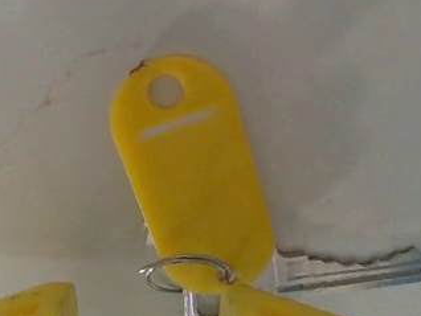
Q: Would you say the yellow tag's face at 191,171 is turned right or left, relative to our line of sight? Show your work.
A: Normal (right, down, forward): x=0.21, y=0.33, z=-0.92
Result: Right.
